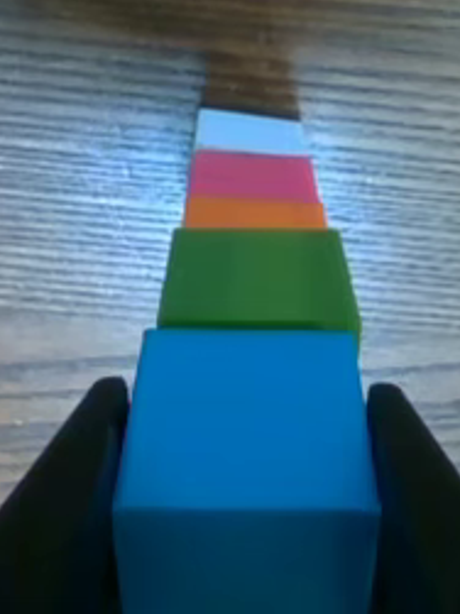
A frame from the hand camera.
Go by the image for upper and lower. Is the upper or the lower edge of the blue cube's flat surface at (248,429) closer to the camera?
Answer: the lower edge
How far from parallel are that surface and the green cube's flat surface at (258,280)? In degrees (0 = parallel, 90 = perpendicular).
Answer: 2 degrees
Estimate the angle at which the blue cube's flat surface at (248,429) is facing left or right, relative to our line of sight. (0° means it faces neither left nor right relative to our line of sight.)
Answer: right by 2 degrees
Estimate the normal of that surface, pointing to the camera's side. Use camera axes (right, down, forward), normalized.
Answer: (0.01, -0.76, -0.65)
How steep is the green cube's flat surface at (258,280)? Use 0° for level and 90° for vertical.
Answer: 80 degrees
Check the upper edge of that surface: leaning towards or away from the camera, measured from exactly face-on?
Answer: away from the camera
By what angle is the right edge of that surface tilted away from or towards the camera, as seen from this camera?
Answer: 0 degrees
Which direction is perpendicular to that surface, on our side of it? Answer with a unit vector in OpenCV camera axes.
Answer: (-0.02, -0.76, -0.65)
